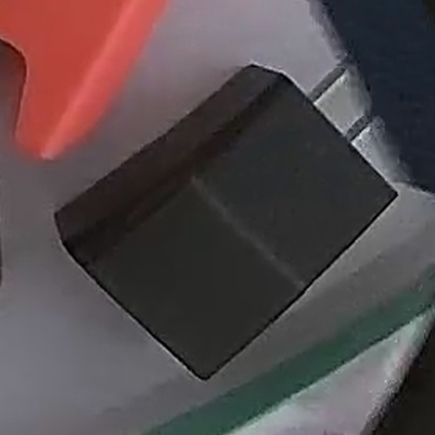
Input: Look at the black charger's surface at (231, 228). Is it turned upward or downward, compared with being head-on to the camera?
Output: downward
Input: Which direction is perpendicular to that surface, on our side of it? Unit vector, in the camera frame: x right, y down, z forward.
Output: x=0.25, y=0.22, z=-0.94
